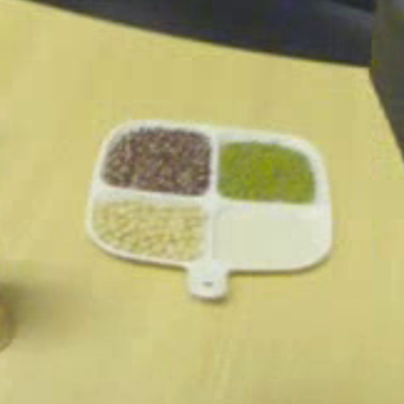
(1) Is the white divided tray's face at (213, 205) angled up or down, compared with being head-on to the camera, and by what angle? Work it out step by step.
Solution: Normal (right, down, forward): x=0.15, y=-0.59, z=-0.79
Result: 36 deg up
